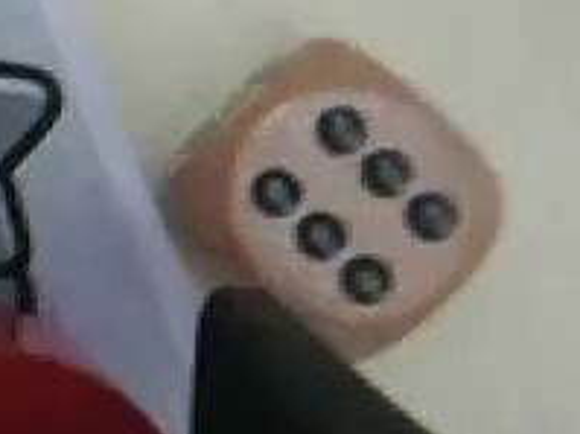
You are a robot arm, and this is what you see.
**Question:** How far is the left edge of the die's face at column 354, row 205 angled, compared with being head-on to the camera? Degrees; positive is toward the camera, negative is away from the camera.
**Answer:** 11

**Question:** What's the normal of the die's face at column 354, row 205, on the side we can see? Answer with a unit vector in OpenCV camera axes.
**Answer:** [0.16, 0.01, -0.99]

